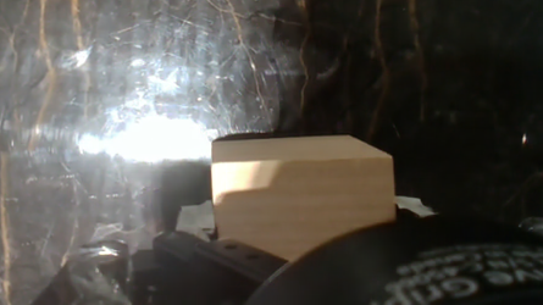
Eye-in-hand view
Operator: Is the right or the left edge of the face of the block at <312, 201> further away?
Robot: the right edge
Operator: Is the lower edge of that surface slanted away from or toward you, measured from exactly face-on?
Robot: away from me
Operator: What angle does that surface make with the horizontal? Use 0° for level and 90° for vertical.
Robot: 4°
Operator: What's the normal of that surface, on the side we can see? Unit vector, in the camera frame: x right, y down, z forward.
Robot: (0.15, 0.17, -0.97)
